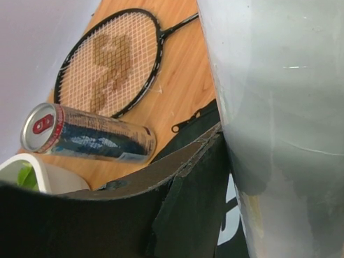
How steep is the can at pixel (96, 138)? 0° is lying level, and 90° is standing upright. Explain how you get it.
Ends: left (23, 125); right (155, 149)
Axis, right to left (right, down, forward): (-0.70, -0.22, -0.68)
Up: (-0.71, -0.14, -0.69)
Result: 85°.

